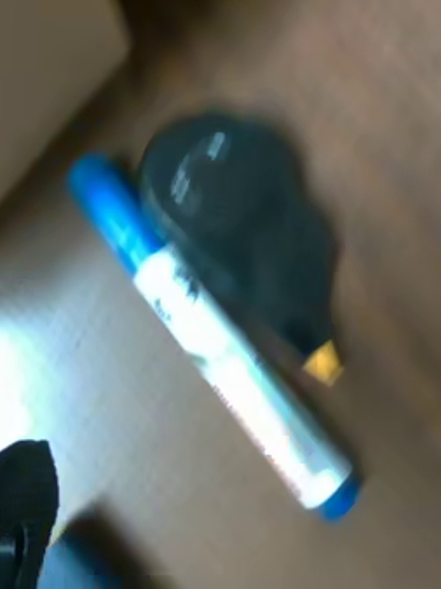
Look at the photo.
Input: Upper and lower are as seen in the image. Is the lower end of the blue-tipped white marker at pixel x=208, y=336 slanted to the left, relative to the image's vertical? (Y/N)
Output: N
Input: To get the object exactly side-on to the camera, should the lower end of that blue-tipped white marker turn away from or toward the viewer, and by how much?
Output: turn it toward the viewer by 3°
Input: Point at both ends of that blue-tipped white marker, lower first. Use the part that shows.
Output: x=347, y=512 and x=73, y=164
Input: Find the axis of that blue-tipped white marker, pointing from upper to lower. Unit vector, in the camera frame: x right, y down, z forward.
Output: x=0.62, y=0.79, z=0.00
